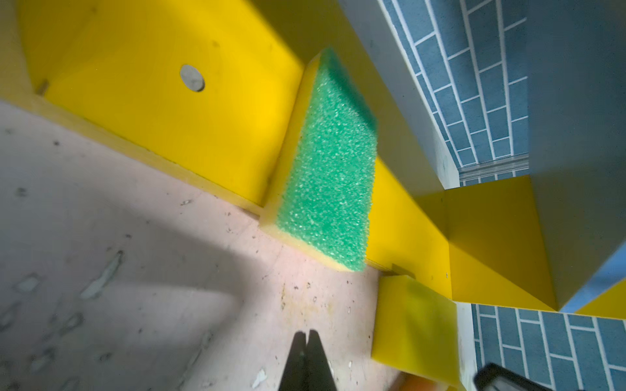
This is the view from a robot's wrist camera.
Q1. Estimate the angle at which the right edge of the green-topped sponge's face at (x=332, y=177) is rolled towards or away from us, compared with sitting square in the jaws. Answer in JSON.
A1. {"direction": "away", "degrees": 43}

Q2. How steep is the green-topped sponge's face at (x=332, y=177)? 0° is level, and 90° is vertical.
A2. 3 degrees

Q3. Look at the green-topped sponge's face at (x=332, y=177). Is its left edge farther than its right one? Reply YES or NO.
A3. NO

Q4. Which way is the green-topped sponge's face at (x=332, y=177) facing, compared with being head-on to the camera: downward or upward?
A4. up

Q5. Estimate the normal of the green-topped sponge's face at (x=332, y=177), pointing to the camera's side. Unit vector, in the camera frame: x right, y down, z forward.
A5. (0.72, -0.19, -0.67)

